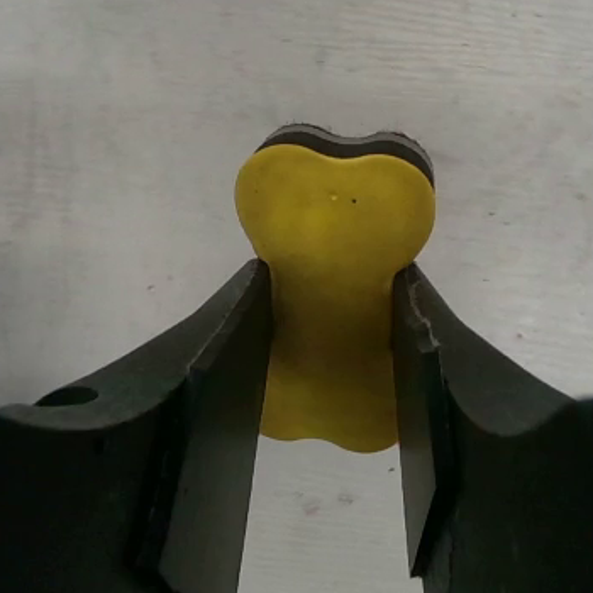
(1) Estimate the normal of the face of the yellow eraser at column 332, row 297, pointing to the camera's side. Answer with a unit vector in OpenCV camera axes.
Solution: (-0.15, 0.48, -0.86)
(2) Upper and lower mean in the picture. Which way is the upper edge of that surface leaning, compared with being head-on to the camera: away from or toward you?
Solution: toward me
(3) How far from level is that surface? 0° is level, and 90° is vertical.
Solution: 13 degrees
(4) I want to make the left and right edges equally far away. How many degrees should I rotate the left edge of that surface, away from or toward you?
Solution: turn it 6 degrees toward me
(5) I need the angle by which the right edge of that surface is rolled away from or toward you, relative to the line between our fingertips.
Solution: 3 degrees toward me
